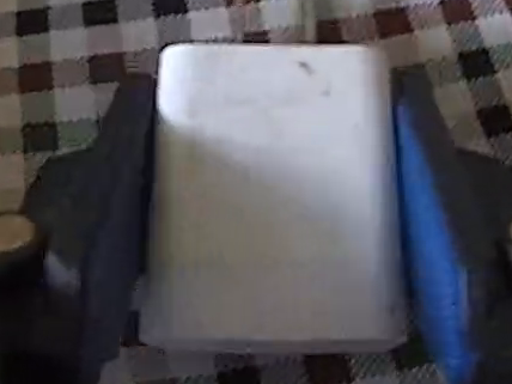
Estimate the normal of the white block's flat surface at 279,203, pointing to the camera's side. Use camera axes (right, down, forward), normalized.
(-0.02, -0.17, -0.98)

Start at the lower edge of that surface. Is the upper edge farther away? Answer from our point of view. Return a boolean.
true

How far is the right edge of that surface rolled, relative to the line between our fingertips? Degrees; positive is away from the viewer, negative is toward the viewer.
-1

